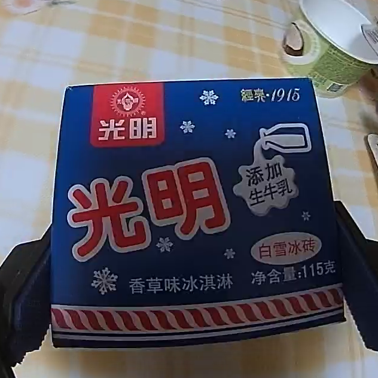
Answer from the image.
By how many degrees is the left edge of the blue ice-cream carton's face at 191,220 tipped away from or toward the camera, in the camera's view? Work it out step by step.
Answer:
Normal (right, down, forward): x=0.07, y=-0.27, z=-0.96
Result: 4 degrees toward
